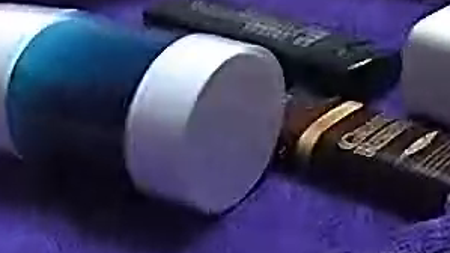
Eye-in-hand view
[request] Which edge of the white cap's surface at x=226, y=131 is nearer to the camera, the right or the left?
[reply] The left edge.
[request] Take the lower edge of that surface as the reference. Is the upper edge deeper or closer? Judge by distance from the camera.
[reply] Closer.
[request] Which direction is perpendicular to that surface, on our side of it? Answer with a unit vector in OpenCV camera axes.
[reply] [0.78, 0.22, -0.58]
